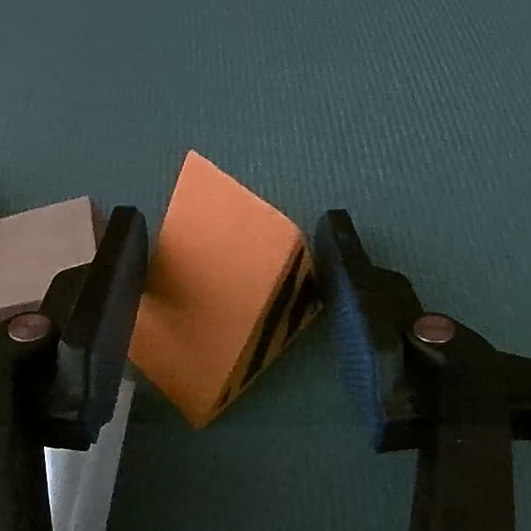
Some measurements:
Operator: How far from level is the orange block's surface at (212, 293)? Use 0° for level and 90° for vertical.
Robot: 40°
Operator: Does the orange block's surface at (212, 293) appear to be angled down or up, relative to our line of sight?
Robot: down
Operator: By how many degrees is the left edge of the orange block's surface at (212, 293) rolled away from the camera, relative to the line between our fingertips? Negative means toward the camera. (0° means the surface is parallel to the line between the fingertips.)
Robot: 35
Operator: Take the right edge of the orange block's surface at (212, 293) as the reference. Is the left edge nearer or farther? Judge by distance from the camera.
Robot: farther
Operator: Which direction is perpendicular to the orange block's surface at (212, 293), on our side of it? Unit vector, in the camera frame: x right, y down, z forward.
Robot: (-0.52, 0.19, -0.83)
